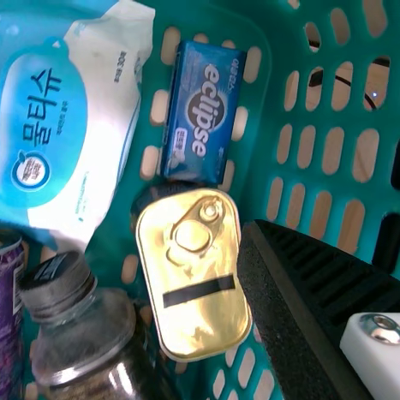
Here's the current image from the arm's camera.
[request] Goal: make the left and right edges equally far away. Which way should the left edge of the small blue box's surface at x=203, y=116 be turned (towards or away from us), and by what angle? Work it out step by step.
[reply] Normal (right, down, forward): (0.28, 0.17, -0.94)
Result: Turn it 17° away from us.
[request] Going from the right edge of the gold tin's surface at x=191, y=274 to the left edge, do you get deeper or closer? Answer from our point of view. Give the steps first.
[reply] Normal (right, down, forward): (0.32, 0.22, -0.92)
Result: Closer.
